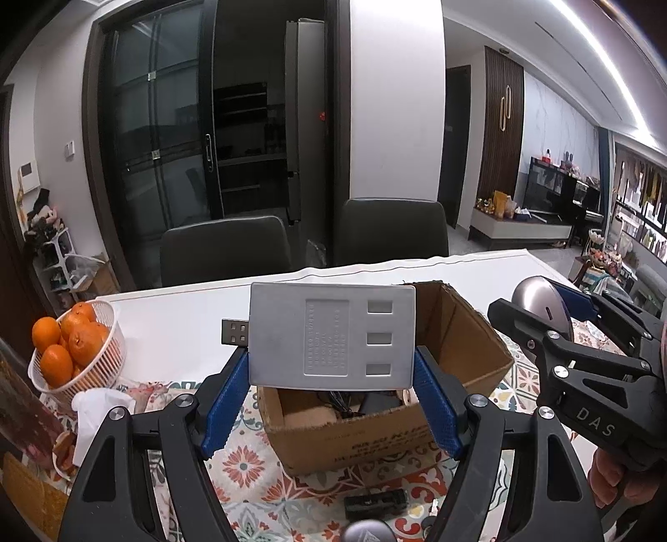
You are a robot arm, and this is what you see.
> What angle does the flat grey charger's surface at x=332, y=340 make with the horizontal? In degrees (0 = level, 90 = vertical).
47 degrees
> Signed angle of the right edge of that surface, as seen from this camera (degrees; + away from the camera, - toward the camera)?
1
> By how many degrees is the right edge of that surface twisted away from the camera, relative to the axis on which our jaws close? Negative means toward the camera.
0
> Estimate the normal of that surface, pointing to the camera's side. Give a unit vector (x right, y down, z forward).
(0.02, -0.21, -0.98)
